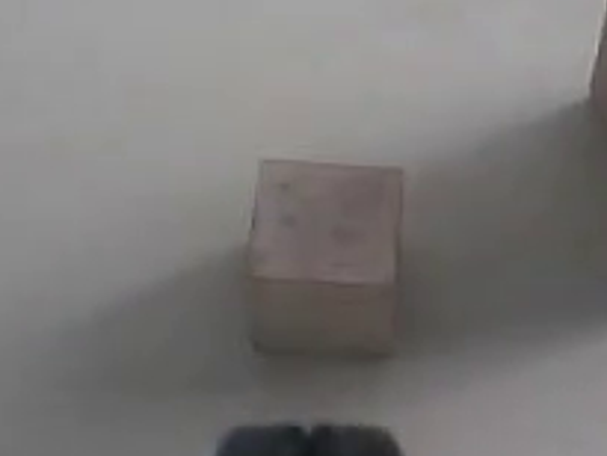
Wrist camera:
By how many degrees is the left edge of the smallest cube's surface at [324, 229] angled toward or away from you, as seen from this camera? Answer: away by 1 degree
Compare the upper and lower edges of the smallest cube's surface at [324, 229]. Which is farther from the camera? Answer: upper
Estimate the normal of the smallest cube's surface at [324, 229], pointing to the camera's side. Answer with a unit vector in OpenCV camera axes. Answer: [-0.03, -0.55, -0.83]
